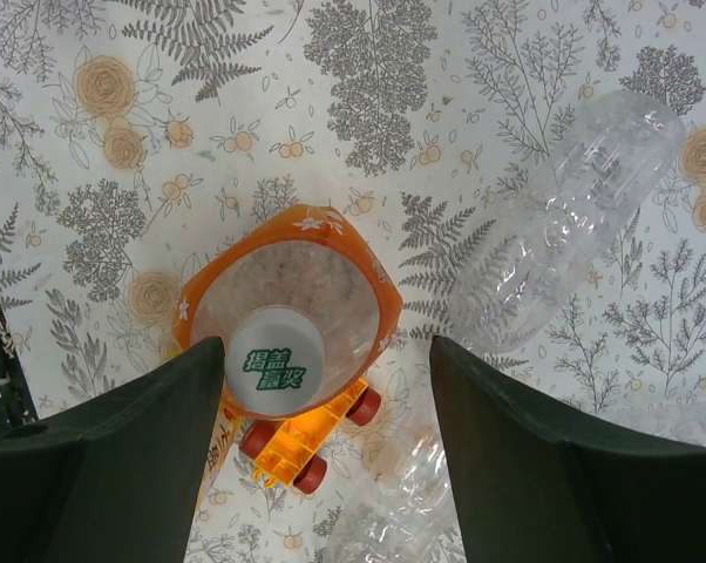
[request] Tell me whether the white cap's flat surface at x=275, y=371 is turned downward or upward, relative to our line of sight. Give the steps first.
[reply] Normal (right, down, forward): x=0.10, y=0.11, z=-0.99
Result: downward
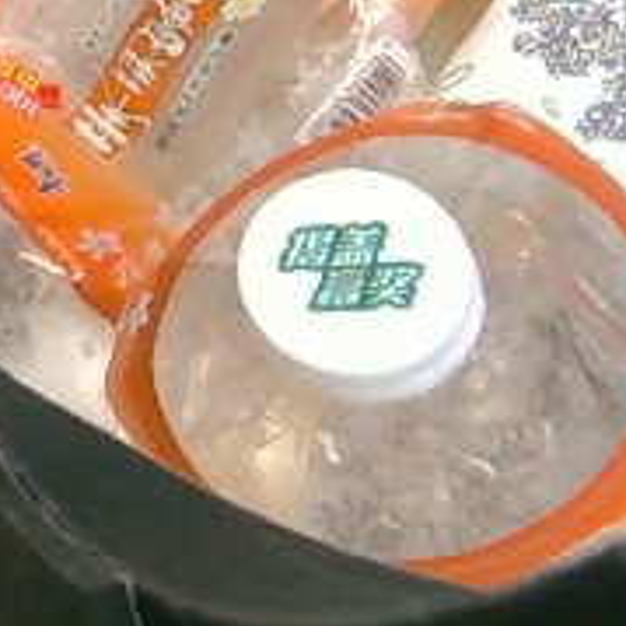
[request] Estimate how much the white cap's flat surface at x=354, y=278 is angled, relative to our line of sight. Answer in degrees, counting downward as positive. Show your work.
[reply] Normal (right, down, forward): x=-0.10, y=-0.19, z=-0.98
Result: -12
